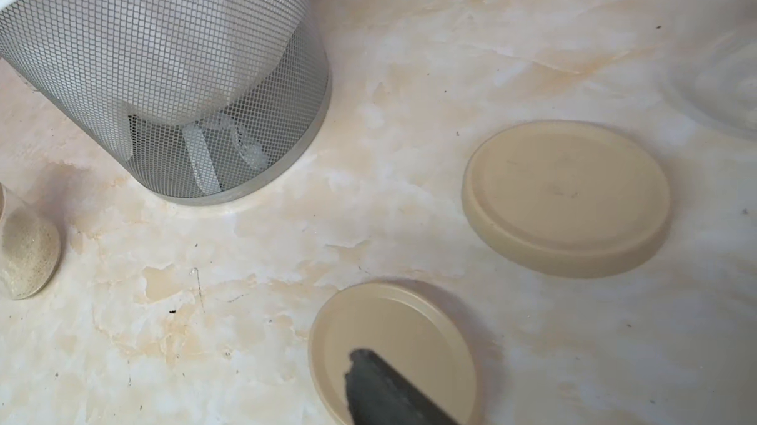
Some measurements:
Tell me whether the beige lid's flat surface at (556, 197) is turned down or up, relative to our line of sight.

up

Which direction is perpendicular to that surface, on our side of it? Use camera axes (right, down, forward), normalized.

[-0.13, -0.43, -0.89]

